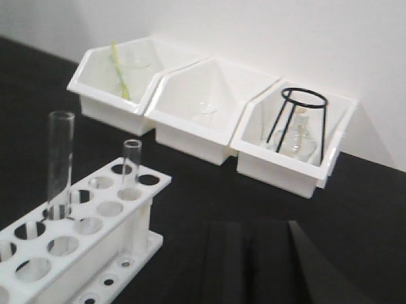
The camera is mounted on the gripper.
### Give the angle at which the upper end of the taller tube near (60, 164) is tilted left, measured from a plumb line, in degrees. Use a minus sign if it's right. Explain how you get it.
Ends: upper (61, 111); lower (58, 219)
Axis, lower to upper (right, down, forward): (0.17, -0.88, -0.44)
Up: (0.14, -0.85, -0.51)
Result: -3

